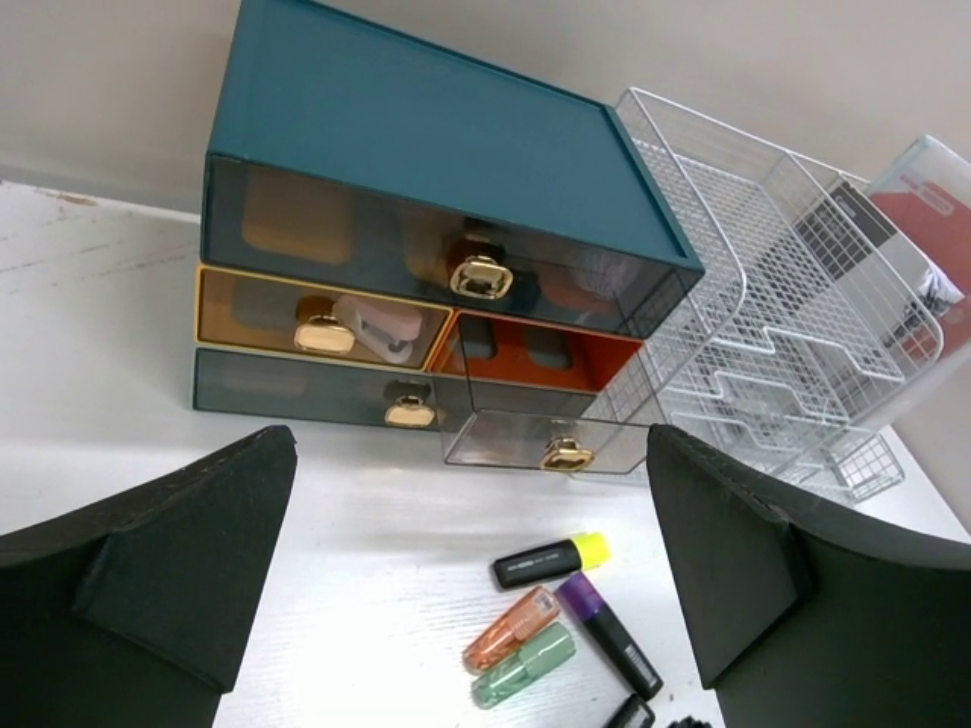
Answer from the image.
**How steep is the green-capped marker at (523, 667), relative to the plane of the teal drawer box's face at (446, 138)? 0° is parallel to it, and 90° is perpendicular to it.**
5 degrees

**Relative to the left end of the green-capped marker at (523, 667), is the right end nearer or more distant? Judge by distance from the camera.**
more distant

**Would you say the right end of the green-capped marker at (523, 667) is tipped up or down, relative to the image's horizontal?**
up

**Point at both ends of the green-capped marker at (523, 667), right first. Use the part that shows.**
(570, 635) and (475, 700)

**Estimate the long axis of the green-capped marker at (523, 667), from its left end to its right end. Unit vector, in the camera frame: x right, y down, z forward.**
[0.80, -0.24, 0.55]

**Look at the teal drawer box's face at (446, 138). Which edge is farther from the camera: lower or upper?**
the upper edge

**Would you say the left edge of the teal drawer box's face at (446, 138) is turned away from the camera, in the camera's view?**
no

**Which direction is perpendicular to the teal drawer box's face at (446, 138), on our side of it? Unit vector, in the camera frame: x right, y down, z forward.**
[0.38, -0.62, -0.69]

